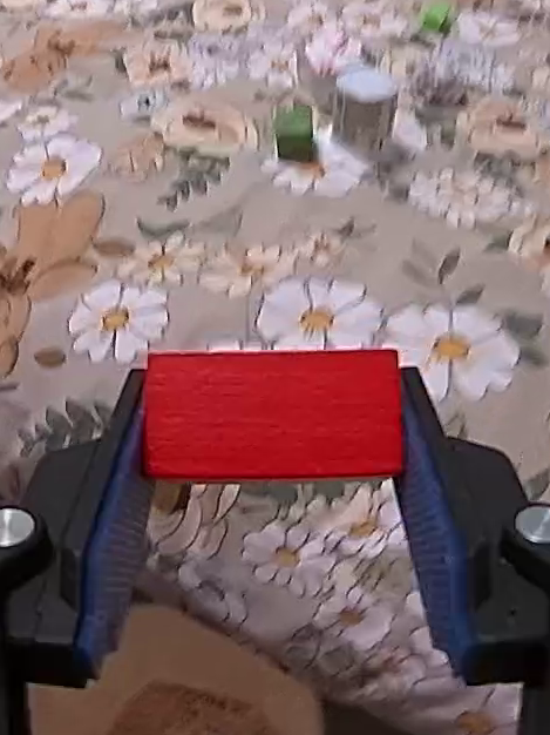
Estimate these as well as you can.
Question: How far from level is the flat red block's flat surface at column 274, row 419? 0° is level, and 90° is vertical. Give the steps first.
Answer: Normal (right, down, forward): [0.00, -0.14, -0.99]
Up: [0.02, -0.62, -0.78]
Result: 30°

